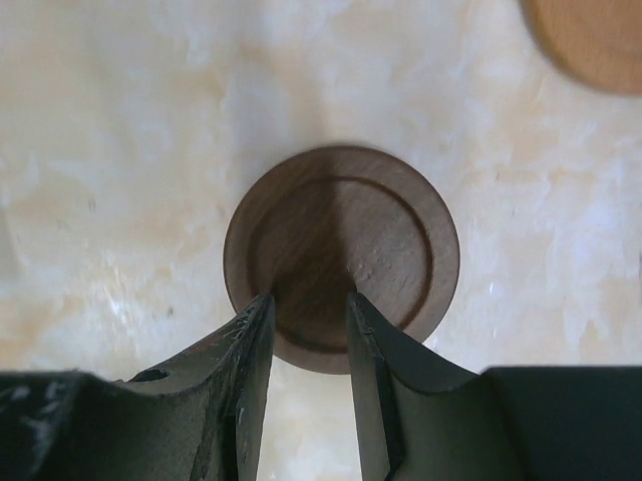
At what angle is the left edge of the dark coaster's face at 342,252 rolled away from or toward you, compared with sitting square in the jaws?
1° away

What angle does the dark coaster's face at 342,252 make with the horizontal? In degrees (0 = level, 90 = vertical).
3°

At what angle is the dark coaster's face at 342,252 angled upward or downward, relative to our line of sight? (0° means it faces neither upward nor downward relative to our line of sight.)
17° down

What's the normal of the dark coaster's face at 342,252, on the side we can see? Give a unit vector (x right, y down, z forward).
x=-0.01, y=0.26, z=-0.97

